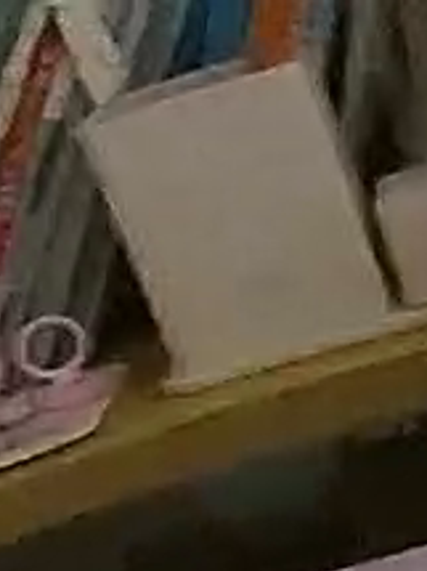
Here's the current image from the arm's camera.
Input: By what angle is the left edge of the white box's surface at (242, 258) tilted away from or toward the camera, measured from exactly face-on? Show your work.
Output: Normal (right, down, forward): (-0.07, 0.22, -0.97)
Result: away by 3 deg
